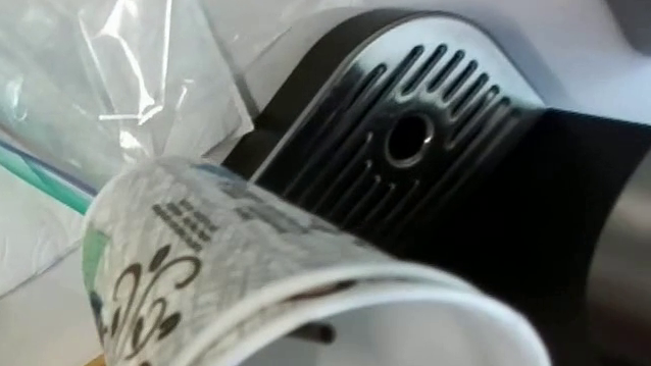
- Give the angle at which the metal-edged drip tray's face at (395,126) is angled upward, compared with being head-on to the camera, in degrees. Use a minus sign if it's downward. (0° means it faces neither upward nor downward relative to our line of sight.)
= -15
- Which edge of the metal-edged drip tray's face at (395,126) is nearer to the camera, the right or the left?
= The left edge
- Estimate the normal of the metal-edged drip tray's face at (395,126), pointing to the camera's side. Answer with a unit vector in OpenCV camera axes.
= x=0.55, y=0.25, z=-0.80
